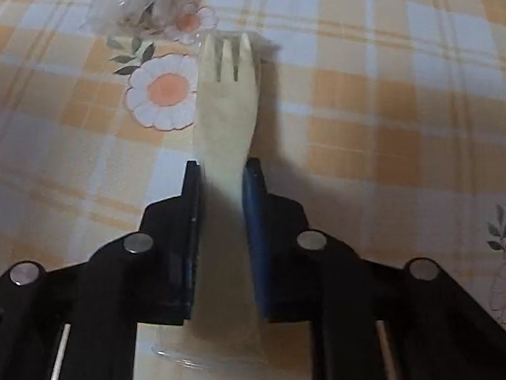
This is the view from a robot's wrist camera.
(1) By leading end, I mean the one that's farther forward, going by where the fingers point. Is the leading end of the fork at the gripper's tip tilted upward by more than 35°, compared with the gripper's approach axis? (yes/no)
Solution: yes
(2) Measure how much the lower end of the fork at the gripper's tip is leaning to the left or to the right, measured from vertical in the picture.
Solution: 0°
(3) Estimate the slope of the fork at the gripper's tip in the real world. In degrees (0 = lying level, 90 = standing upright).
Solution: 2°
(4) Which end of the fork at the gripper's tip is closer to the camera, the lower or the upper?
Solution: lower
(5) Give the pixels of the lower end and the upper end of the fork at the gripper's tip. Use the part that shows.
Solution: column 222, row 347 and column 224, row 34
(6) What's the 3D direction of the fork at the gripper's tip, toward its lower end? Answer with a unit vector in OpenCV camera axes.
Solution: [0.02, 0.97, -0.23]
